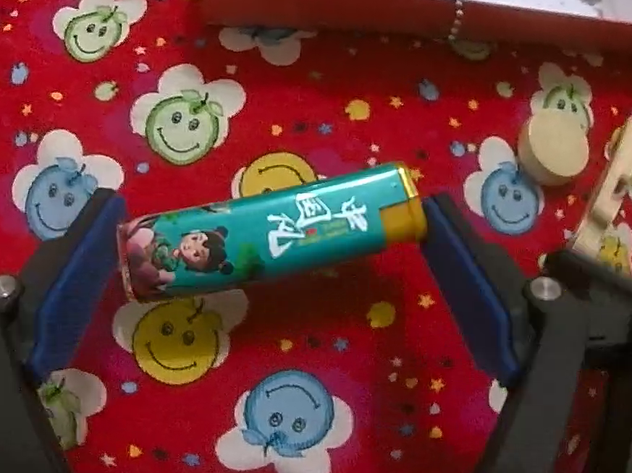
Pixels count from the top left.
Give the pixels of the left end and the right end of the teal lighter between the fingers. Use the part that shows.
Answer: [120, 266] and [418, 195]
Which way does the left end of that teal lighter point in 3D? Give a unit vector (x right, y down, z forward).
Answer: (-0.95, 0.25, -0.15)
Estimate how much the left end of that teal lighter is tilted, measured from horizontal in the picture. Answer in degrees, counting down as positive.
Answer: 13
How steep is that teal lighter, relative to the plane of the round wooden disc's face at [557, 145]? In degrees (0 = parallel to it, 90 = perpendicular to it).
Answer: 1°
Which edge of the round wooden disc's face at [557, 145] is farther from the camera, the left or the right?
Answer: right
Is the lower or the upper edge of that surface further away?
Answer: upper
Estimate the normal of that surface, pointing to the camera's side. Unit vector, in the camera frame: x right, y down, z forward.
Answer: (0.08, -0.20, -0.98)
